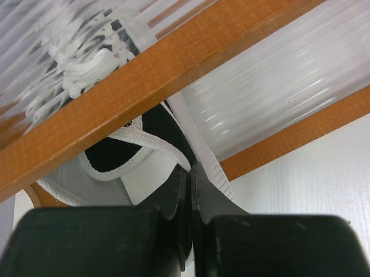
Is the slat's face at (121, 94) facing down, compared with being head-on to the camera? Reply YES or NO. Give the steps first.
Normal (right, down, forward): [-0.30, -0.12, -0.94]
Result: NO

